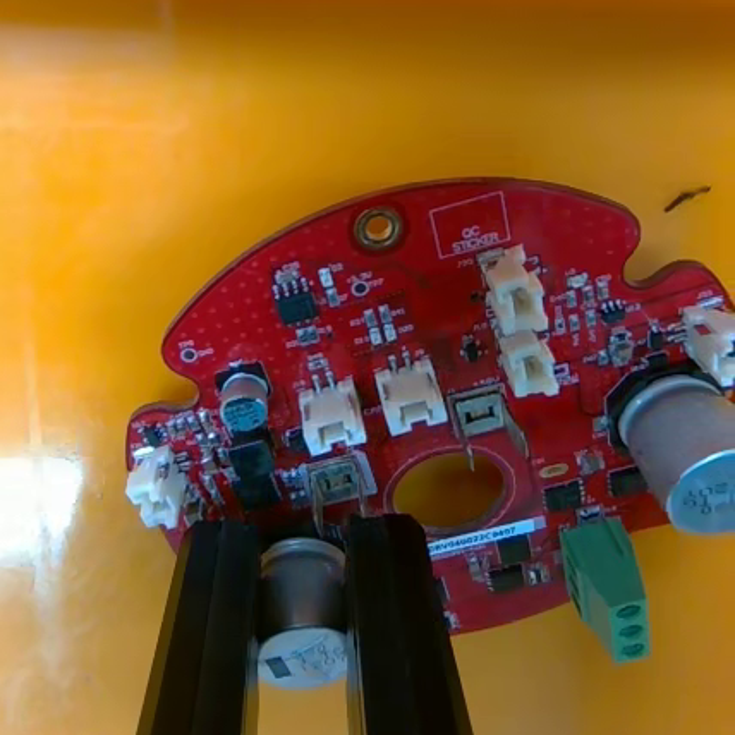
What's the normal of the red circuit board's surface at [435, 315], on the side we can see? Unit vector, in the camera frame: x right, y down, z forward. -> x=0.15, y=0.49, z=-0.86
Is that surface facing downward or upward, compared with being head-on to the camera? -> down
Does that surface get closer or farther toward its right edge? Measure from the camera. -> farther
